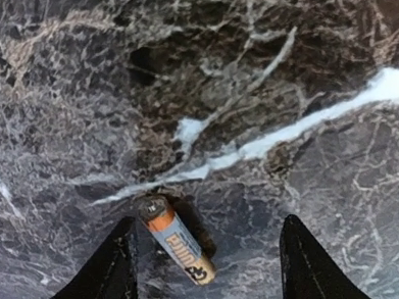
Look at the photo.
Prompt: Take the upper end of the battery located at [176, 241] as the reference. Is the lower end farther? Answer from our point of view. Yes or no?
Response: Yes.

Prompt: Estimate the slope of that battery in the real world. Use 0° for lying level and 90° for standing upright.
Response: 3 deg.

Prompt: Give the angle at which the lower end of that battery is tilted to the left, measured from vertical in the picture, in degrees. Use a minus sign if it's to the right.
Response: -38

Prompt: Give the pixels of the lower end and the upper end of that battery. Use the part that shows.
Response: [210, 282] and [144, 198]

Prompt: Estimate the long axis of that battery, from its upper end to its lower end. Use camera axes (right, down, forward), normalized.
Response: (0.39, 0.74, 0.55)

